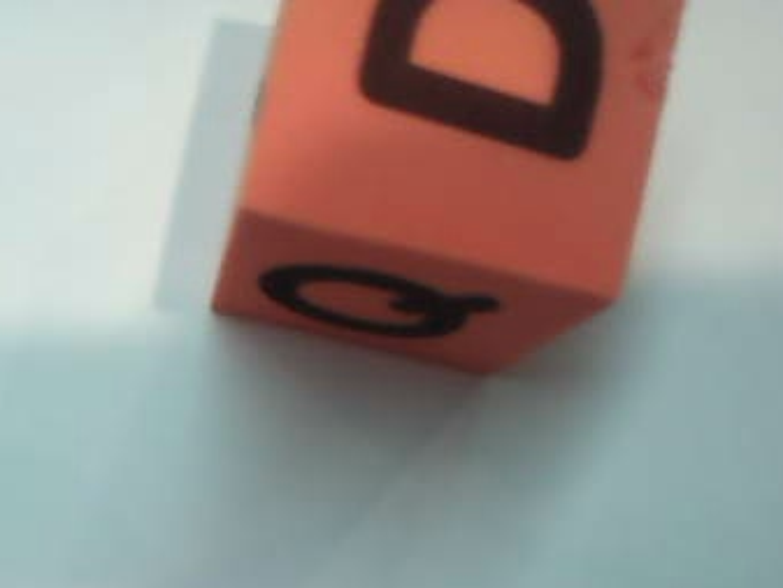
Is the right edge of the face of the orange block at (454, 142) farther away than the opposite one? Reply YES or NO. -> YES
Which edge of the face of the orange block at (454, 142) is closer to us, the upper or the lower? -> The lower edge.
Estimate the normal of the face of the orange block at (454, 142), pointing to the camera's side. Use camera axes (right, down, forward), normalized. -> (0.24, -0.24, -0.94)
